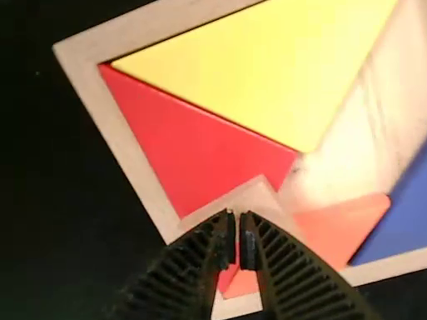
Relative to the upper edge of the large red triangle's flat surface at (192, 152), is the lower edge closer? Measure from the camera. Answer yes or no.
No.
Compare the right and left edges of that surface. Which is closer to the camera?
Right.
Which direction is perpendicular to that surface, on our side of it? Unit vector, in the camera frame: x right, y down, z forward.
x=-0.10, y=0.41, z=-0.91
